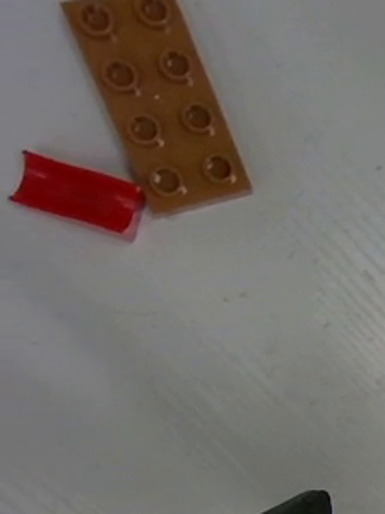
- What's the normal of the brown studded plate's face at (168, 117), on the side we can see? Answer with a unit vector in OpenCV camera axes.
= x=-0.09, y=-0.11, z=-0.99
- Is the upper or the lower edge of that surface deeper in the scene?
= the upper edge
